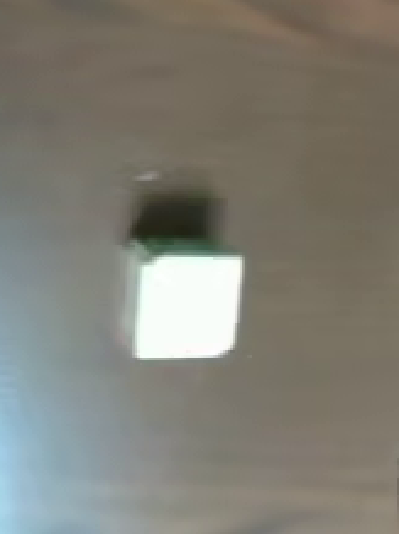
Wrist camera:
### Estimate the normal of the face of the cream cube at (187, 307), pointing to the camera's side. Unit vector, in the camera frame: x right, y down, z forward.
(0.35, 0.21, -0.91)

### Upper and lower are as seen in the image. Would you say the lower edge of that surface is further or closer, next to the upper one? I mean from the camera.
further

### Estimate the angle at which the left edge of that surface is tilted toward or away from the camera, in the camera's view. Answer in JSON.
{"direction": "toward", "degrees": 21}

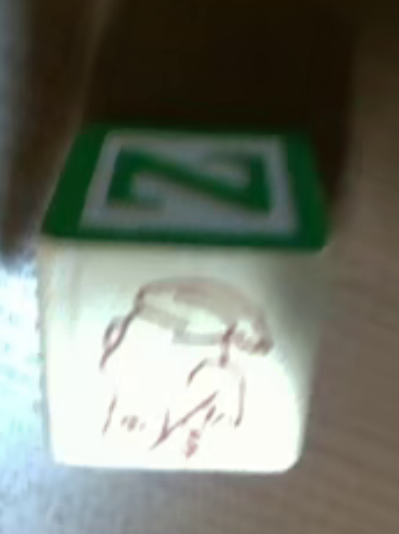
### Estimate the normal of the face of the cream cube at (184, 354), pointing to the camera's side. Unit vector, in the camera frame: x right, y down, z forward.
(-0.01, 0.55, -0.83)

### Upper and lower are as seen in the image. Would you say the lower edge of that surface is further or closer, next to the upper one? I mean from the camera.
further

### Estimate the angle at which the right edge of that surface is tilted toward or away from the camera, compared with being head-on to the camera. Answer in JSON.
{"direction": "toward", "degrees": 2}

